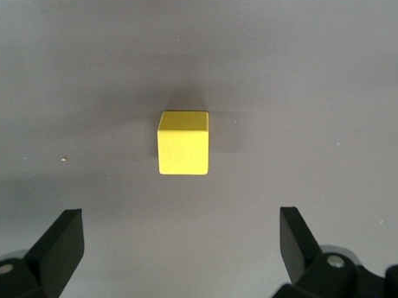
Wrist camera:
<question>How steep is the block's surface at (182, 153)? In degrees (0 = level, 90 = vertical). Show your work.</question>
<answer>Normal (right, down, forward): (-0.09, 0.49, -0.87)
Up: (-0.04, 0.50, -0.86)
Result: 3 deg</answer>
